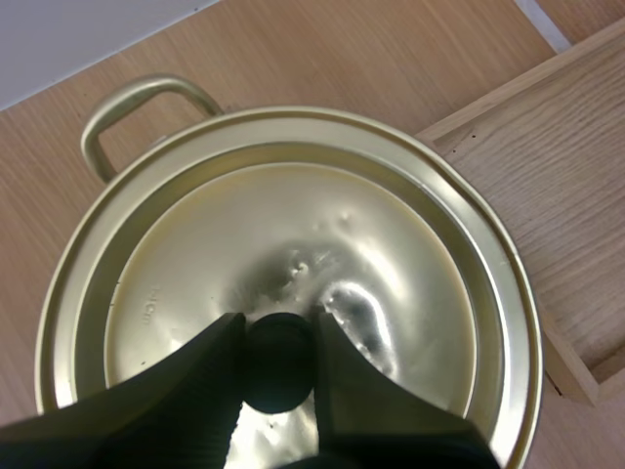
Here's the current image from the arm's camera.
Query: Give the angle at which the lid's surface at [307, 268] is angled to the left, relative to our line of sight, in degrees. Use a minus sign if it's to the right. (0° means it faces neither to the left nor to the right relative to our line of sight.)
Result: 3
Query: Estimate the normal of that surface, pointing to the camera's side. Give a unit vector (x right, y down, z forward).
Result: [-0.05, -0.05, -1.00]
